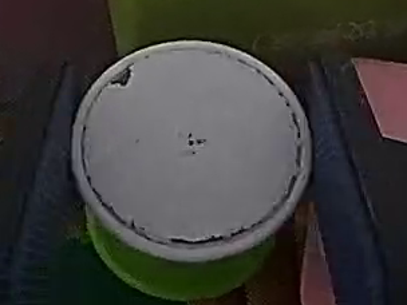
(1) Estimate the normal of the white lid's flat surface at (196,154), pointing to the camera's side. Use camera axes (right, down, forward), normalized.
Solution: [0.07, -0.33, -0.94]
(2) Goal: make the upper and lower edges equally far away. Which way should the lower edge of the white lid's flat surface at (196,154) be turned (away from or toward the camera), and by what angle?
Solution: Turn it 19 degrees away from the camera
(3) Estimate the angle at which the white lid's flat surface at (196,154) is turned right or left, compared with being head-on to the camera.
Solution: 4 degrees right
